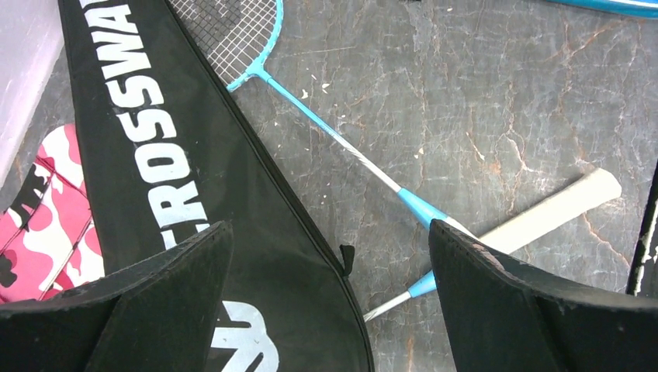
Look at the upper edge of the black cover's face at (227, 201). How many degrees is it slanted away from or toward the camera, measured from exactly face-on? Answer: 12° away from the camera
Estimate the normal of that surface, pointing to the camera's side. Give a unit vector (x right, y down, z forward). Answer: (0.02, -0.25, -0.97)
